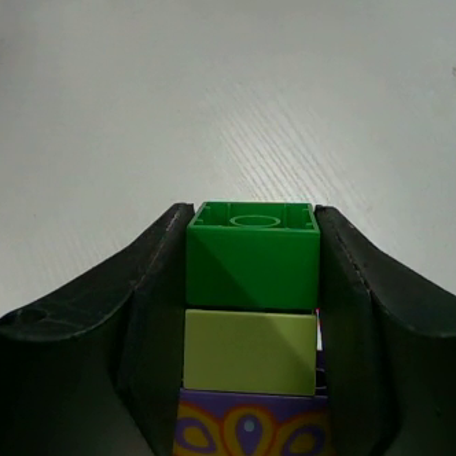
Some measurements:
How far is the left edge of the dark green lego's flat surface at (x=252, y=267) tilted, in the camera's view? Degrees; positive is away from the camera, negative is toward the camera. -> 3
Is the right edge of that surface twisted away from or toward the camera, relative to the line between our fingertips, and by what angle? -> 2° toward
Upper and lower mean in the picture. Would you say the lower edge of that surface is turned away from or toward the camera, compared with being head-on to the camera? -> Away
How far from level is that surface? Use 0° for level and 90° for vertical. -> 33°
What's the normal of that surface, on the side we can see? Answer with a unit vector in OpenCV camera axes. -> x=-0.10, y=0.18, z=-0.98
